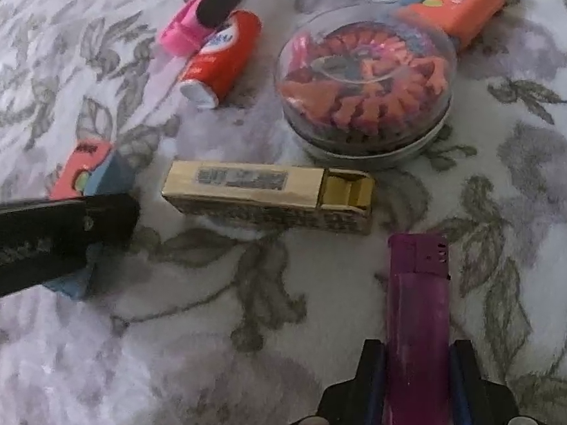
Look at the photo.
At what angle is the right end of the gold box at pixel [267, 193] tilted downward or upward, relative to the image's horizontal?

Down by 5 degrees

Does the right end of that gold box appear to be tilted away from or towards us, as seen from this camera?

Towards

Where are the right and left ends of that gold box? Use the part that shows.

[373, 203] and [162, 185]

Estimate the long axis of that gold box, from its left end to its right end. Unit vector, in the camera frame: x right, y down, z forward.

(0.94, 0.10, -0.33)

